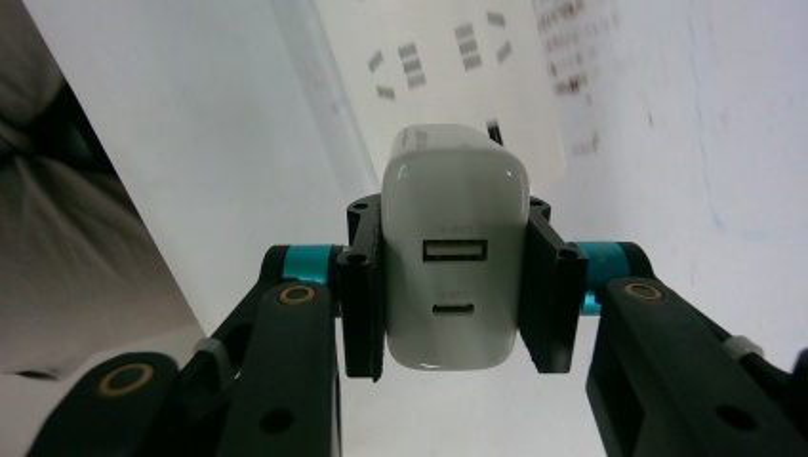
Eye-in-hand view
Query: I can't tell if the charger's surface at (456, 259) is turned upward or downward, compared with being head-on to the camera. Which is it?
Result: downward
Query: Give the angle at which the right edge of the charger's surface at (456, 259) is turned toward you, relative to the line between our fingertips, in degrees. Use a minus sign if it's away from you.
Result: 0
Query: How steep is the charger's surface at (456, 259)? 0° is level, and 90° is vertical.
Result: 1°
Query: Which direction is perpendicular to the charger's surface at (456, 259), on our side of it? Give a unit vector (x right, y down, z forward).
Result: (0.01, 0.28, -0.96)
